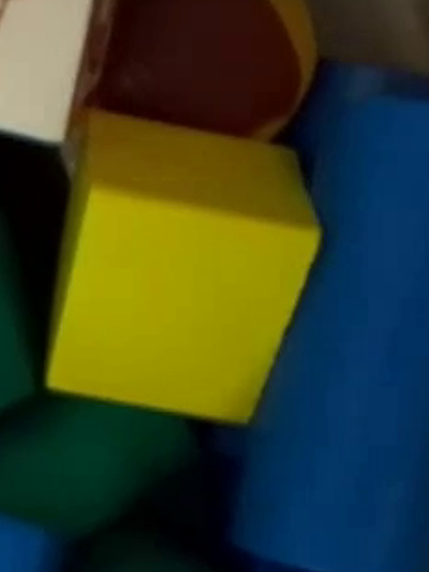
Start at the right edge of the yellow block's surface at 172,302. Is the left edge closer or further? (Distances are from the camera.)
Closer
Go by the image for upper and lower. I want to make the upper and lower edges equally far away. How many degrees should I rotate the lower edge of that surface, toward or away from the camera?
Turn it toward the camera by 21°
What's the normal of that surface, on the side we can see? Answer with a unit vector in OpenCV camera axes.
x=0.19, y=0.35, z=-0.92
